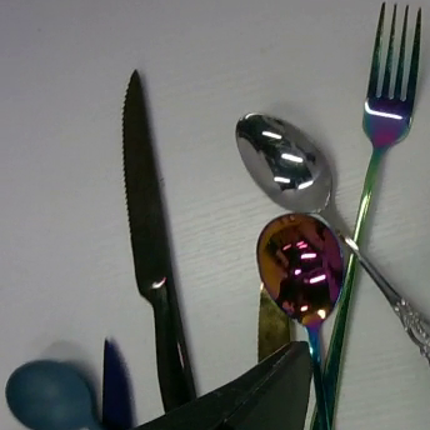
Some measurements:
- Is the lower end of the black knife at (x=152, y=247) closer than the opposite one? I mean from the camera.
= Yes
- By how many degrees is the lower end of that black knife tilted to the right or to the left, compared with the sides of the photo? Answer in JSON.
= {"direction": "right", "degrees": 9}
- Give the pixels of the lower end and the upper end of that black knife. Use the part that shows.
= (x=180, y=408) and (x=124, y=71)
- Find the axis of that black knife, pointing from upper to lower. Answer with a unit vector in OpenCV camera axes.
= x=0.14, y=0.96, z=-0.24
